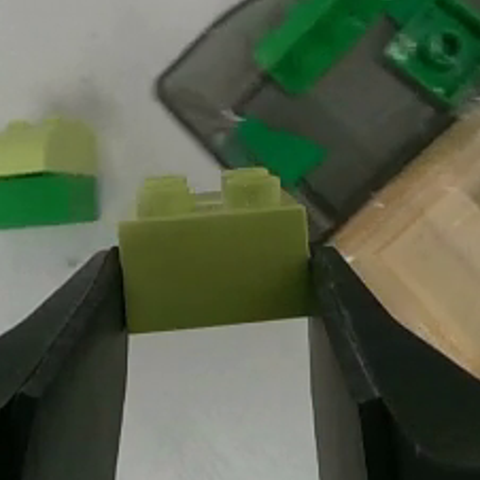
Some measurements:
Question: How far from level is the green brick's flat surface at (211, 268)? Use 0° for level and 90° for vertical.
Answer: 21 degrees

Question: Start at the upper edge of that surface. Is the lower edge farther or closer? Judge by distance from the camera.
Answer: Farther

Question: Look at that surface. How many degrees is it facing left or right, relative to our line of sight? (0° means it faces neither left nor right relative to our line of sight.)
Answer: Right by 3 degrees

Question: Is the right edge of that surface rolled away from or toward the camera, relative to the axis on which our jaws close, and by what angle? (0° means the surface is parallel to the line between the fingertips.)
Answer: Away by 6 degrees

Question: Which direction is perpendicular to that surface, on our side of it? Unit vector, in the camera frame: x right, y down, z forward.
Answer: (0.08, 0.18, -0.98)

